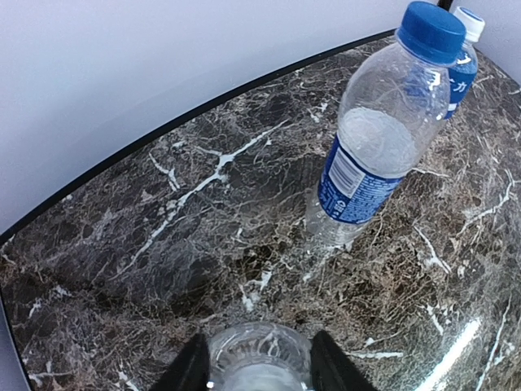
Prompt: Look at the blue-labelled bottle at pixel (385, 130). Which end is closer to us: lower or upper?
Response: The upper end

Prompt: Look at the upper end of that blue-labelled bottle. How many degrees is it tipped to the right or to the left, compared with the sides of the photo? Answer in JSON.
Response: {"direction": "right", "degrees": 27}

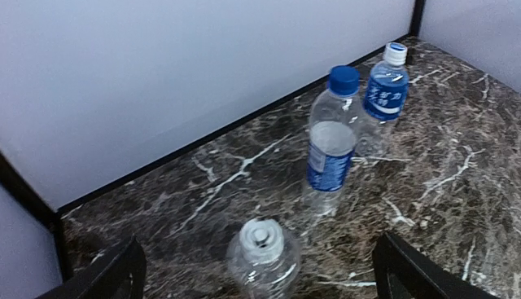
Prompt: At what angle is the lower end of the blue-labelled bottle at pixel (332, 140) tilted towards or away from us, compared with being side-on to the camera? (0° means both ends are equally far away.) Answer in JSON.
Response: {"direction": "away", "degrees": 44}

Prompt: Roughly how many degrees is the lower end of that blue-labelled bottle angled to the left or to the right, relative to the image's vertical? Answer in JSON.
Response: {"direction": "left", "degrees": 10}

